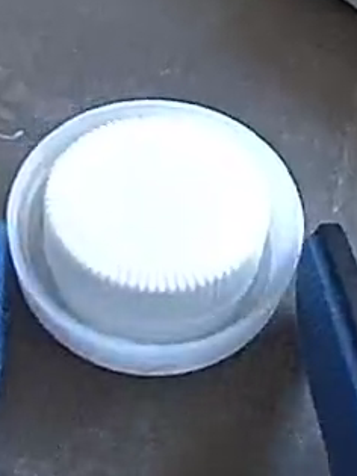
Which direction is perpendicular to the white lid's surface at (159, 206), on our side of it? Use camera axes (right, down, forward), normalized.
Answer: x=0.10, y=-0.50, z=-0.86
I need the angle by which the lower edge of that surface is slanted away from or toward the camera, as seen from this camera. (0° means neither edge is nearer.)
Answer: 32 deg toward
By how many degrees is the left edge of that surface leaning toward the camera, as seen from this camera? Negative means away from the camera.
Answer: 5
